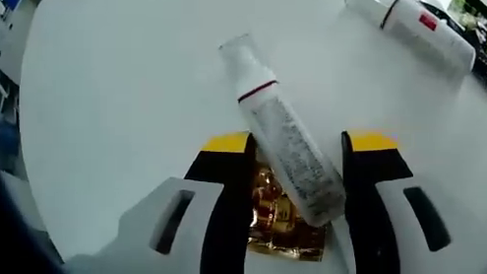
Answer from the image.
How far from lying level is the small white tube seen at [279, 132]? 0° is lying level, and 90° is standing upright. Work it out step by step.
Ends: lower [335, 218]; upper [231, 39]
Axis, upper to lower (right, down, forward): (0.41, 0.88, -0.25)
Up: (-0.24, -0.11, -0.97)
Result: 3 degrees
